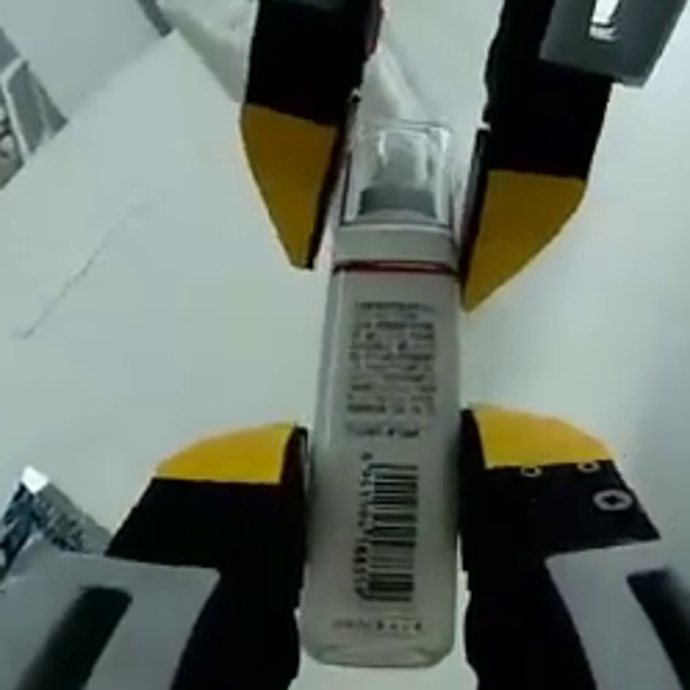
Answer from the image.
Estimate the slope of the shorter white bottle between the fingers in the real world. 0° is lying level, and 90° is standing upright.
15 degrees

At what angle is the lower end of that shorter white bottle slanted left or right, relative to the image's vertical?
left by 2 degrees

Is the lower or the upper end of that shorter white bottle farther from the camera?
the upper end

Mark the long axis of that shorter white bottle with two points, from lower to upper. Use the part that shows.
(378,667) and (397,123)

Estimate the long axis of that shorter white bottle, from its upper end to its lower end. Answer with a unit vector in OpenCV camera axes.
(-0.06, 0.94, -0.34)

